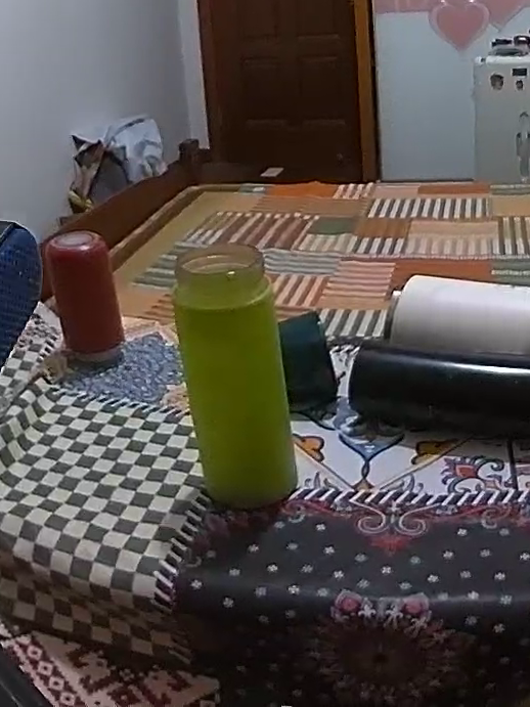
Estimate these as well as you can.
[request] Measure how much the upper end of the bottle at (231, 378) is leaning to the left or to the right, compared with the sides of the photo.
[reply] left by 7°
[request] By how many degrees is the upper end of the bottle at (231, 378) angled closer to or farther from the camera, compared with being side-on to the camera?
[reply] closer by 30°
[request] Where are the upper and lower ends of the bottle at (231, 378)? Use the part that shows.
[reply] (216, 246) and (250, 508)
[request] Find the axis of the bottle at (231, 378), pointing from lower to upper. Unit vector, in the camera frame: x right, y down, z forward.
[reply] (-0.08, -0.89, -0.45)
